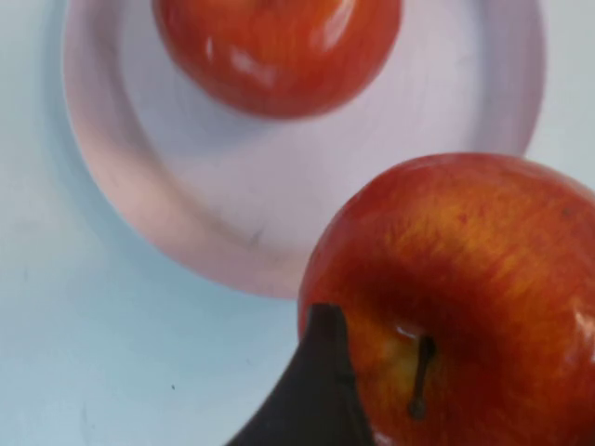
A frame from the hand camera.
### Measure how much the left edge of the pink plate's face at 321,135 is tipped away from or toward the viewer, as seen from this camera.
away by 9 deg

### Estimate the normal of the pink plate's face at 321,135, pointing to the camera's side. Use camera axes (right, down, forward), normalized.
[-0.19, 0.20, -0.96]

